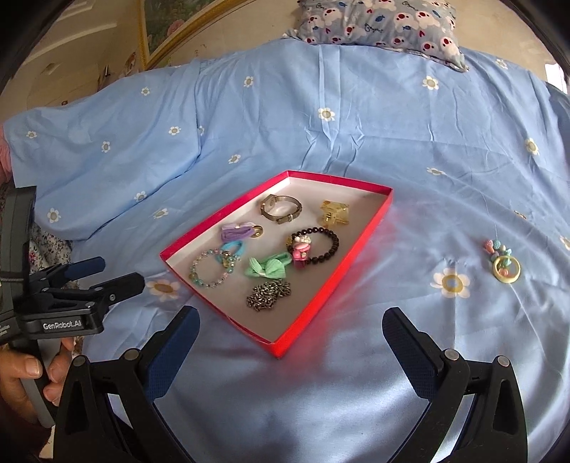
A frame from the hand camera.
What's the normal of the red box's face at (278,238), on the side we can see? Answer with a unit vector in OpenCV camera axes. x=-0.16, y=-0.81, z=-0.56
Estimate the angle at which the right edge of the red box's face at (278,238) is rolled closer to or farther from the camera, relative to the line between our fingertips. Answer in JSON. {"direction": "closer", "degrees": 9}
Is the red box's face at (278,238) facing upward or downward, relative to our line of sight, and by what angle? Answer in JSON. {"direction": "up", "degrees": 54}
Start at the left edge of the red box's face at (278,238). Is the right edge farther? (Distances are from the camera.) no
